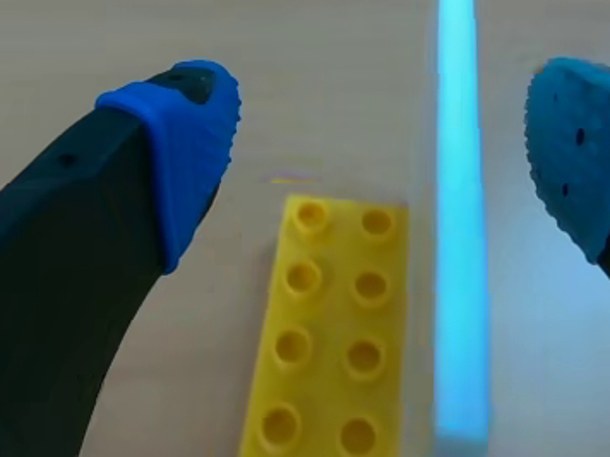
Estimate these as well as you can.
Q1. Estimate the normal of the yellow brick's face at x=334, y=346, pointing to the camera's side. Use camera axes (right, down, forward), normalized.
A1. [-0.04, -0.43, -0.90]

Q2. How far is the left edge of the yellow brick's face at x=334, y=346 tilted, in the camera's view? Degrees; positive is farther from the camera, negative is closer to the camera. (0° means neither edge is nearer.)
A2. 0

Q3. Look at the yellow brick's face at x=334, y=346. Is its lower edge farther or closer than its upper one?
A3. Closer.

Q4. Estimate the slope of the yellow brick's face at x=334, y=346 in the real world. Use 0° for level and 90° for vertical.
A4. 2°.

